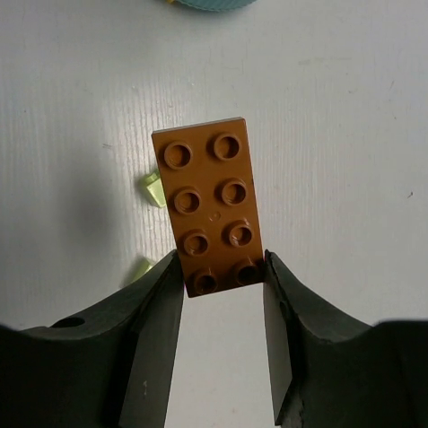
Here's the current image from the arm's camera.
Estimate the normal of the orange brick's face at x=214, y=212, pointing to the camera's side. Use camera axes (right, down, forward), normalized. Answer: [0.09, 0.26, -0.96]
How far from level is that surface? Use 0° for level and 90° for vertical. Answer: 18°
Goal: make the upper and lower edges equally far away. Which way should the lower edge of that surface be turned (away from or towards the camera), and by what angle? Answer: turn it towards the camera by 15°
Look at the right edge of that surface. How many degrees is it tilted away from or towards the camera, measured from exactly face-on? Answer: away by 5°
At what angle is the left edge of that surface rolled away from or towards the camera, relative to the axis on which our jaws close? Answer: towards by 9°
